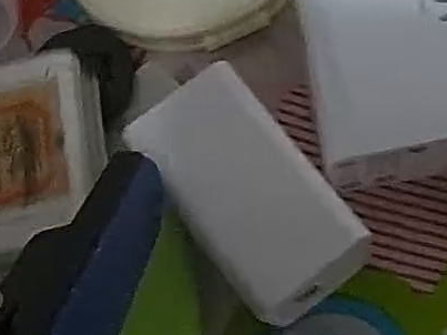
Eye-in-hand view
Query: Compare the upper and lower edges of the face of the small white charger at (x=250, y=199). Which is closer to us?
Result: The lower edge
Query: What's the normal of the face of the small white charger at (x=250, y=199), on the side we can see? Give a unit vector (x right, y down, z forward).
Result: [-0.20, -0.25, -0.95]
